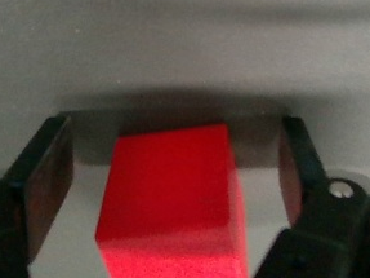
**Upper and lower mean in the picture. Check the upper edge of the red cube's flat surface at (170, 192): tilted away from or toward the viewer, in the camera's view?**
away from the viewer

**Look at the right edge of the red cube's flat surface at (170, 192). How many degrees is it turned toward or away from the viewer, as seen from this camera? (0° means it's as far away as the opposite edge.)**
14° toward the viewer

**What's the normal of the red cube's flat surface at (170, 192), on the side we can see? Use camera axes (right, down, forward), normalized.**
x=-0.17, y=-0.69, z=-0.71

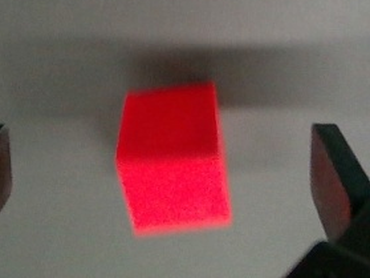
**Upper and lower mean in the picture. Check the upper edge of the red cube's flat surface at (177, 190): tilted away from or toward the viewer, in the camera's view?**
toward the viewer

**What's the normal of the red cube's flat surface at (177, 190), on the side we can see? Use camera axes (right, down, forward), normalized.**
x=-0.01, y=0.62, z=-0.78

